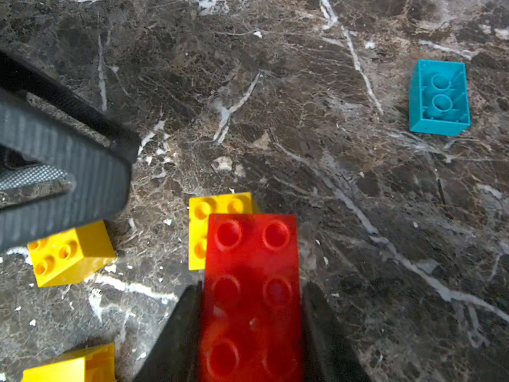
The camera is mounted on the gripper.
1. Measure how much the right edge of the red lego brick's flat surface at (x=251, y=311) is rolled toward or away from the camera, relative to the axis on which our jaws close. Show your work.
Normal (right, down, forward): [0.06, -0.38, -0.92]
Line between the fingertips: [1.00, 0.01, 0.02]
Result: away from the camera by 2°
